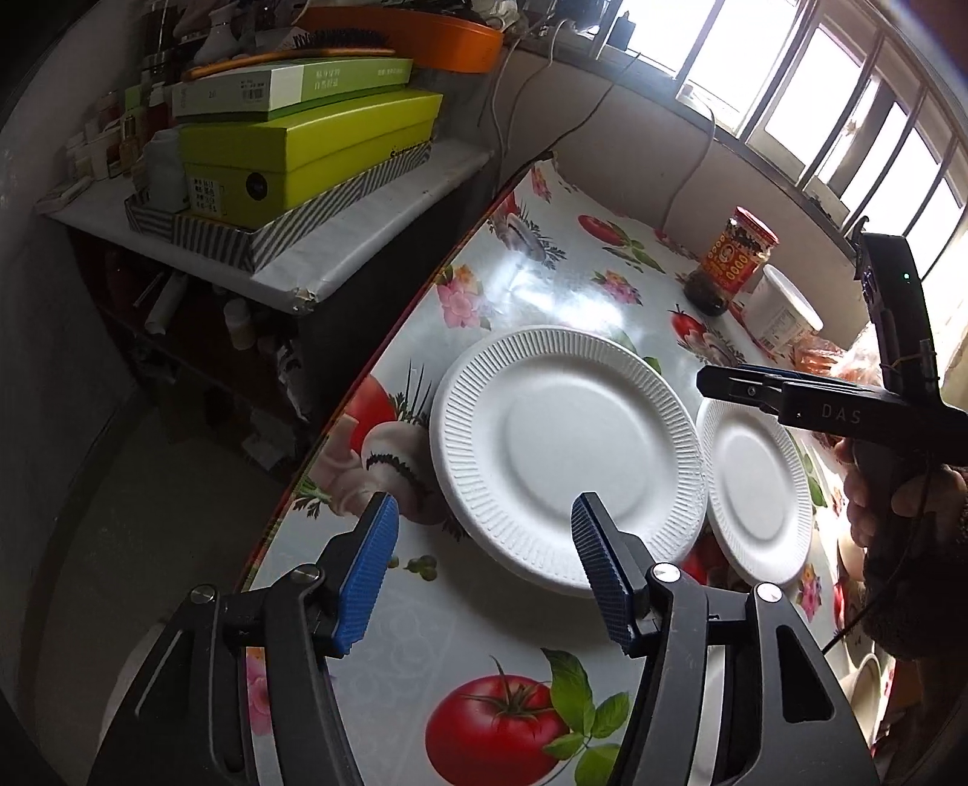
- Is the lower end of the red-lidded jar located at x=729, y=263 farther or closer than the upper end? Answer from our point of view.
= Farther
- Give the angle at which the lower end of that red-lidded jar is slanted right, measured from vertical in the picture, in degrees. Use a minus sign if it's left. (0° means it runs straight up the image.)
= -37
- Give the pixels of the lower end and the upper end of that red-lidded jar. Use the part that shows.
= x=696, y=306 and x=760, y=220
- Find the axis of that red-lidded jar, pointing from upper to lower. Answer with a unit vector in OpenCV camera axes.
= [-0.28, 0.58, 0.77]
